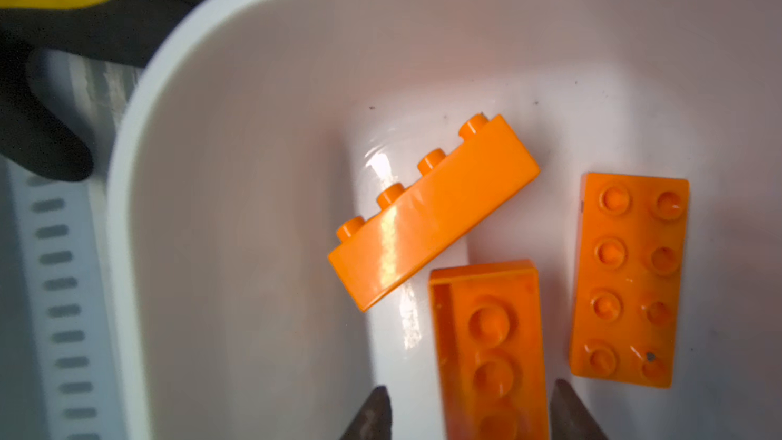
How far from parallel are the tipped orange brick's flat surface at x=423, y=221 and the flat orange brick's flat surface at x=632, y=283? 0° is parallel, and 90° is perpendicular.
0°

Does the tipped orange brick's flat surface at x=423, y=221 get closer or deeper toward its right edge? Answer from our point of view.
closer

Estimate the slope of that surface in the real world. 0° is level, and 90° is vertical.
1°

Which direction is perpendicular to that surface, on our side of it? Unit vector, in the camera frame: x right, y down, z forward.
[-0.34, 0.10, -0.93]

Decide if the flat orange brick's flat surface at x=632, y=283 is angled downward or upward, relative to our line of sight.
downward

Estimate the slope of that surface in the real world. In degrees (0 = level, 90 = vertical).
1°

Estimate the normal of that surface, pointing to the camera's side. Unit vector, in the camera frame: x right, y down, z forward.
[-0.33, 0.10, -0.94]

